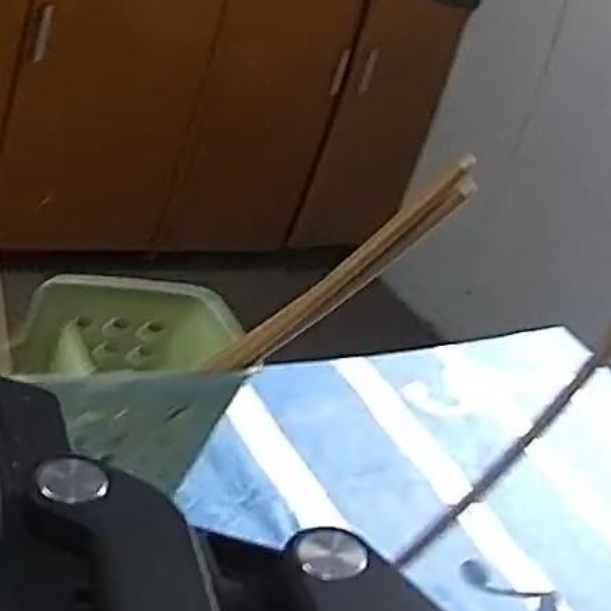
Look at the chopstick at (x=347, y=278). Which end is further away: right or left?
Left.
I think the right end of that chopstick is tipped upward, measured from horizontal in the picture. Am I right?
Yes.
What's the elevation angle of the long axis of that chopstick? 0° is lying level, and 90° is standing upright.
61 deg.
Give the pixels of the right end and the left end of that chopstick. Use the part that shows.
(x=479, y=165) and (x=207, y=382)
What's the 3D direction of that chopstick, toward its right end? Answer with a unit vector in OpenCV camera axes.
(0.78, -0.57, -0.27)
